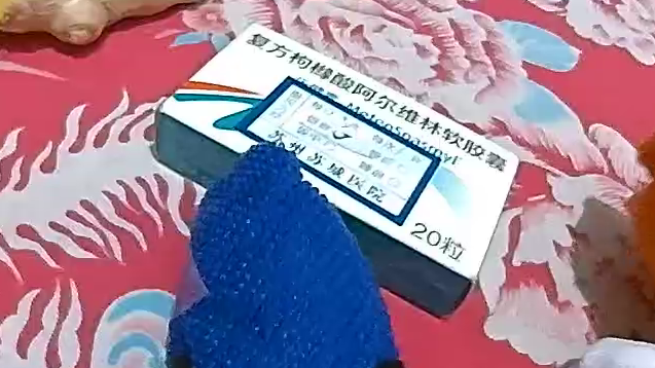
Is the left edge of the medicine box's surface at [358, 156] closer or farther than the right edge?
Closer.
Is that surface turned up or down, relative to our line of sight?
Up.
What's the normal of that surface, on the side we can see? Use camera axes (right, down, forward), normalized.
x=0.24, y=-0.62, z=-0.74
